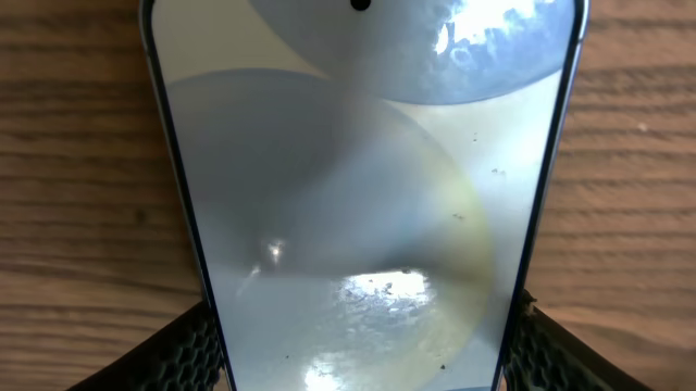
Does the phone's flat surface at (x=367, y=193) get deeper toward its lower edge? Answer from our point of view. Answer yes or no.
yes
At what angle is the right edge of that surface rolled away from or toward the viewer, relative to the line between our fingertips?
1 degree away
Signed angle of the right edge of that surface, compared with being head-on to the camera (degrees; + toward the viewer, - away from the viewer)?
-4
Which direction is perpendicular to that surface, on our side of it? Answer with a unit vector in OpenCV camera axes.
(0.01, 0.39, -0.92)
